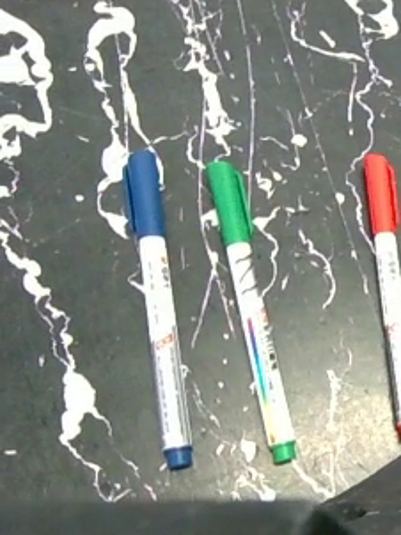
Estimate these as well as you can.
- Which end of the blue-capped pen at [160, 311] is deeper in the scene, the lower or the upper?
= Upper
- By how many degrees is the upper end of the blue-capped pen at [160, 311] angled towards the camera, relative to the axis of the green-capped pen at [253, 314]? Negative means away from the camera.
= 1
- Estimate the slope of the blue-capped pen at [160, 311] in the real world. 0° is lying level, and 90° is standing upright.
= 1 deg
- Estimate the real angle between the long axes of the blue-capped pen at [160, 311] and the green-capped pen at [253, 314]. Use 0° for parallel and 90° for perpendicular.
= 3 deg
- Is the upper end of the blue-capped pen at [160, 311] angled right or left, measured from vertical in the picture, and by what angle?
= Left by 8 deg
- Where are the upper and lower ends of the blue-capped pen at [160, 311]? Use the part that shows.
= [138, 151] and [181, 468]
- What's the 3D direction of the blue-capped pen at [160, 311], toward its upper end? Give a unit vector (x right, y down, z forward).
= [-0.12, -0.93, 0.35]
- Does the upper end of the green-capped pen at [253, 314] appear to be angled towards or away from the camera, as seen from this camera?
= Away
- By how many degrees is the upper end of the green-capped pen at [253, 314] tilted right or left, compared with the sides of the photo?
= Left by 12 deg
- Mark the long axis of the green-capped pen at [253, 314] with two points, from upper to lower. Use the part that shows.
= [221, 161] and [286, 463]
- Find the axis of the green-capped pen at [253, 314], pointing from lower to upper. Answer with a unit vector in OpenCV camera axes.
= [-0.16, -0.92, 0.36]
